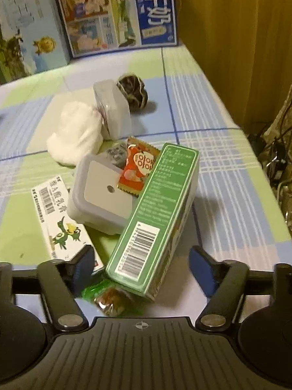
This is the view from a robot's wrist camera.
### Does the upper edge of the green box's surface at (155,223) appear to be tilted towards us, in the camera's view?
No

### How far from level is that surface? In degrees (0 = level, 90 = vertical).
8 degrees

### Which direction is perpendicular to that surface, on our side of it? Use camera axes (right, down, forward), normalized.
(-0.10, -0.48, -0.87)

